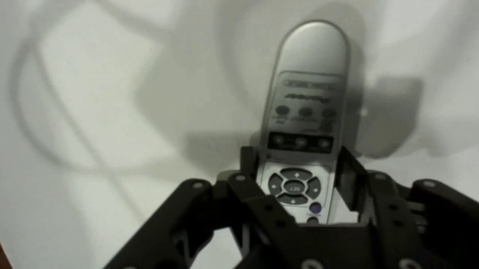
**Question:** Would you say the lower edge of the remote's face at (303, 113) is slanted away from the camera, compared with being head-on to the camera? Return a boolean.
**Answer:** True

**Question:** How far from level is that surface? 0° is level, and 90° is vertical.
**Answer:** 3°

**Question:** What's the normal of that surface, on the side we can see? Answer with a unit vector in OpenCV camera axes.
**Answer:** (-0.06, 0.26, -0.96)

